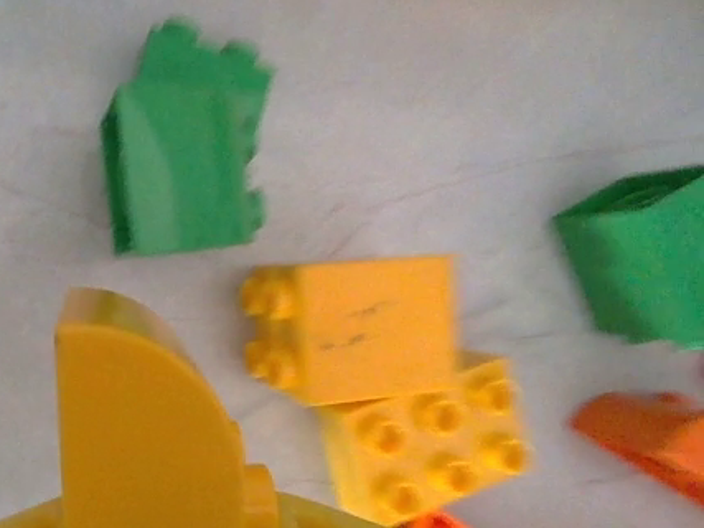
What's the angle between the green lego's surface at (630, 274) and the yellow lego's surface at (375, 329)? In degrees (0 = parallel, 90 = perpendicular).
90°
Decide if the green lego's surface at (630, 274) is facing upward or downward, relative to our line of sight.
down
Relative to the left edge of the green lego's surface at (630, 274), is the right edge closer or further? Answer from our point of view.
closer
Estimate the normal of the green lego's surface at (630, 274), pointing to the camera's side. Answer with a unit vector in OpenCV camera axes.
(-0.81, 0.41, -0.42)
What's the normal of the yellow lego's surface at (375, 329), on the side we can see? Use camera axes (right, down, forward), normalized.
(0.46, -0.01, -0.89)
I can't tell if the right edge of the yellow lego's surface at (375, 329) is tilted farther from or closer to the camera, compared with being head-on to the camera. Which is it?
farther
